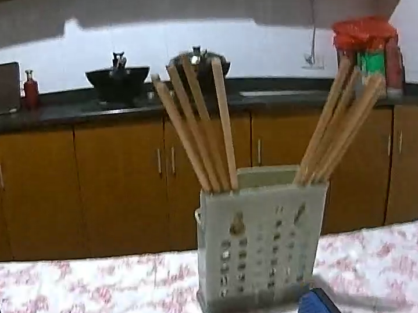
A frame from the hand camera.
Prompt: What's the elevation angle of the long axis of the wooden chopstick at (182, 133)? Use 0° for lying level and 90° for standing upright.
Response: 60 degrees.

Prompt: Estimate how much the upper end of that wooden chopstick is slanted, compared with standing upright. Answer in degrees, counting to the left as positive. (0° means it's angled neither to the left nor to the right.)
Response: 20

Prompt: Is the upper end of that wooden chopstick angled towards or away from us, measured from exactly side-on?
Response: Towards.

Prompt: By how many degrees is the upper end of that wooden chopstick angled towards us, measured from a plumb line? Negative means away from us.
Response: 24

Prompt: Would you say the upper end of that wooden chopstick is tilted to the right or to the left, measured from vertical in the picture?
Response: Left.

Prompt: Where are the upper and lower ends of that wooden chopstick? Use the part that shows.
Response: (154, 74) and (208, 192)

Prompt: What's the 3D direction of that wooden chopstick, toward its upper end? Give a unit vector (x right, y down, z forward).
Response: (-0.31, -0.76, -0.58)

